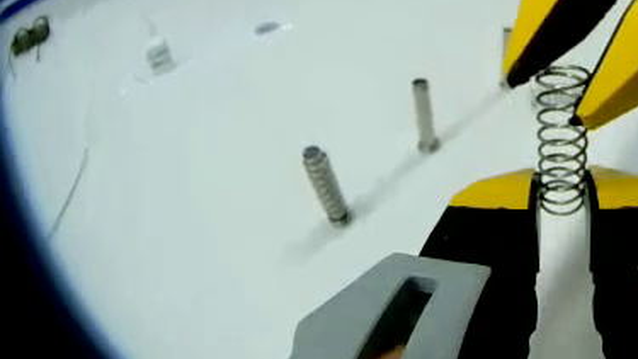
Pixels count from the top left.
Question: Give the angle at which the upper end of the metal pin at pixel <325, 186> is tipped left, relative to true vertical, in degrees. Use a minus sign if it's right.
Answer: -1

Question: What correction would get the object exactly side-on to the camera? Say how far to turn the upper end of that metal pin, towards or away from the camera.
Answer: turn it away from the camera by 45°

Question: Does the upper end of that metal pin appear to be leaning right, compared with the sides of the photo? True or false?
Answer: false

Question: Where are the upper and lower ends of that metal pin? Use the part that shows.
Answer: <309, 146> and <343, 225>

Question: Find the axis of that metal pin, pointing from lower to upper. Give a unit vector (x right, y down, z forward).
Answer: x=-0.26, y=-0.68, z=-0.69

